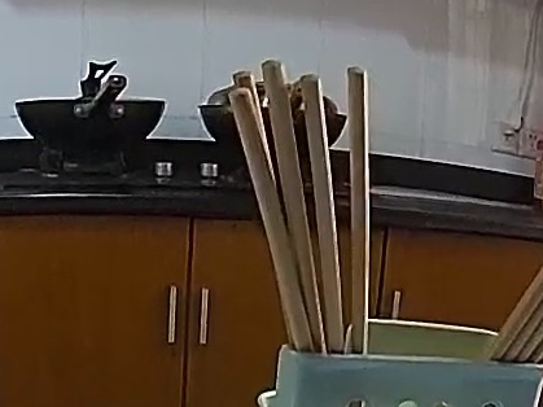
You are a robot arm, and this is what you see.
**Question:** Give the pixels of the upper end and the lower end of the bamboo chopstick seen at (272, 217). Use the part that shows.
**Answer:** (238, 83) and (302, 352)

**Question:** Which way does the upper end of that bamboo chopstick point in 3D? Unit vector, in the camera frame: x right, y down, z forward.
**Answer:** (-0.19, -0.85, -0.49)

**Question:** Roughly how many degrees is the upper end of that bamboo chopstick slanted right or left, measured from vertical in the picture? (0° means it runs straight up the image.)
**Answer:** Left by 13 deg

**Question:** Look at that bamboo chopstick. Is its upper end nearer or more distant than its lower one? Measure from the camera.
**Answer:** Nearer

